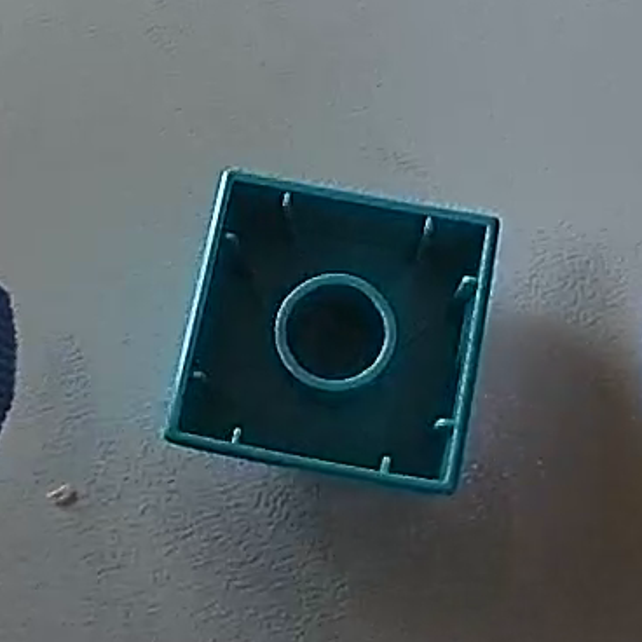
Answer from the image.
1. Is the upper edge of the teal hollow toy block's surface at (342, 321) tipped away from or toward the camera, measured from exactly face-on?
away from the camera
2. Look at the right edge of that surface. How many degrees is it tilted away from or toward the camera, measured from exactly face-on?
away from the camera by 2°
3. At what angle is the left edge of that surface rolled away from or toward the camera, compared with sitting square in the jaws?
toward the camera by 1°
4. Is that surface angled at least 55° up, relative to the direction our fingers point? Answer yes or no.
no
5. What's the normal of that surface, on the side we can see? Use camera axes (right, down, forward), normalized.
[0.01, -0.16, -0.99]
